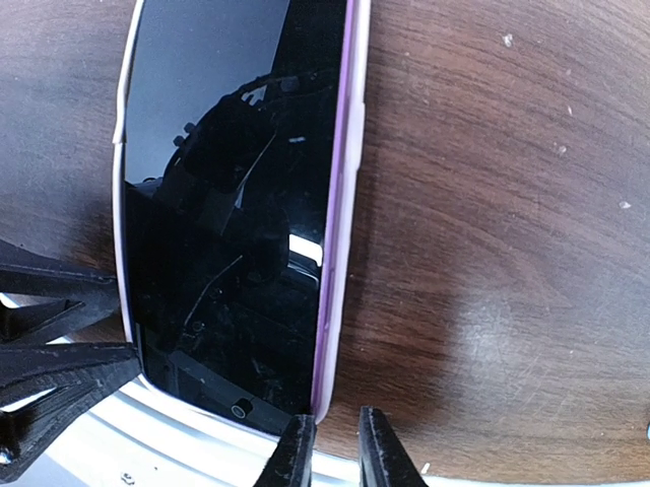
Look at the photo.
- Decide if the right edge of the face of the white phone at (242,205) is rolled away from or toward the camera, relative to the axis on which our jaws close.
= toward
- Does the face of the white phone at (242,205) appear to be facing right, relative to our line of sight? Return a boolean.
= false
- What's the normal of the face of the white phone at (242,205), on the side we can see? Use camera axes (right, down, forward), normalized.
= [-0.21, 0.19, -0.96]
